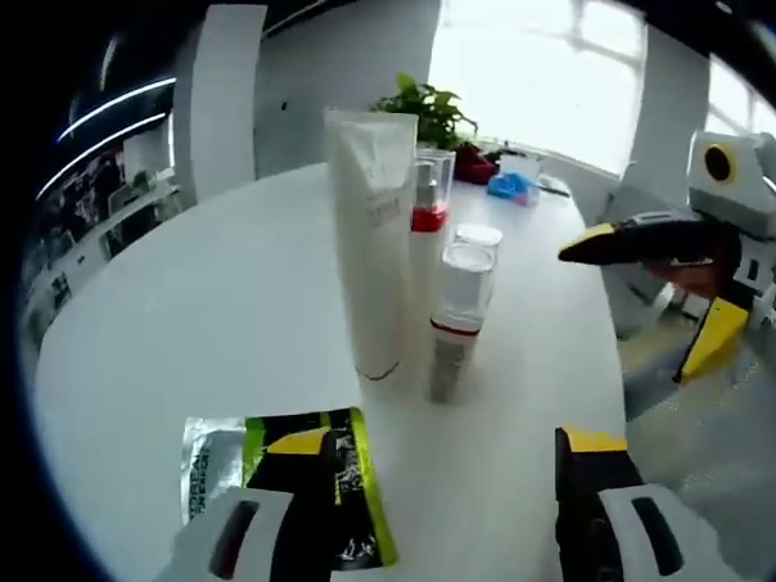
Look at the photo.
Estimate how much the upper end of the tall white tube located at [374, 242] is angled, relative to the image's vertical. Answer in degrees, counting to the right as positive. 0
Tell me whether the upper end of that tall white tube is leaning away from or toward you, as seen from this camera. toward me
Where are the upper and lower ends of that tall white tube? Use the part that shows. [379, 108] and [380, 379]
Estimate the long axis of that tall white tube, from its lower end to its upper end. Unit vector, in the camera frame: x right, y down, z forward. x=-0.01, y=-0.85, z=-0.52
